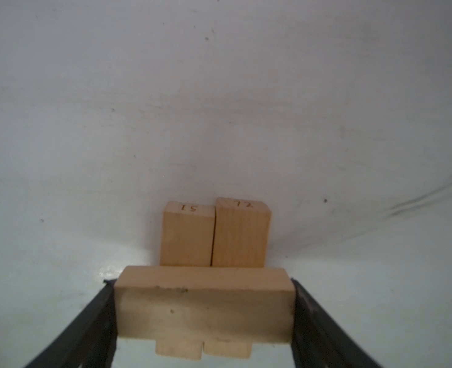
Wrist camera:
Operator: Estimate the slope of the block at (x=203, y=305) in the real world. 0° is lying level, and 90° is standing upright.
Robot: 0°
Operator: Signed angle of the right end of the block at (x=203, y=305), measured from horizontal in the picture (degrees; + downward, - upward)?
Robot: 1
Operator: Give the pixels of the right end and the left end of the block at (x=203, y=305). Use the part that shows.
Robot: (x=297, y=307) and (x=111, y=303)
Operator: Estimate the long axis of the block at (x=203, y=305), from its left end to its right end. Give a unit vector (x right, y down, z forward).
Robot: (1.00, -0.02, 0.05)
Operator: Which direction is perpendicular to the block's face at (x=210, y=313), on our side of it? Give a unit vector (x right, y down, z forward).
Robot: (0.06, 0.21, -0.98)
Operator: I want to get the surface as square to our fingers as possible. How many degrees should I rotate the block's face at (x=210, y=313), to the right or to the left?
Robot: Turn it 4° to the right
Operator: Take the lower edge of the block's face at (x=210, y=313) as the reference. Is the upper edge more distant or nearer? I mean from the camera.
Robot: Nearer
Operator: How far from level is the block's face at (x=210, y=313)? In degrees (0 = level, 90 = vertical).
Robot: 1°
